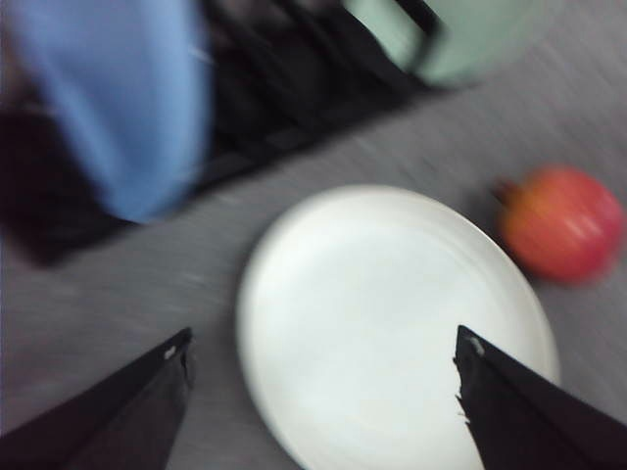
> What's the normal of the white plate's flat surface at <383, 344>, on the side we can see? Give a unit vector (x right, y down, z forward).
x=0.15, y=-0.39, z=-0.91
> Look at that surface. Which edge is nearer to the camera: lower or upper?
Lower
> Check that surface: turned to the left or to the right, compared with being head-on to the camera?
Right
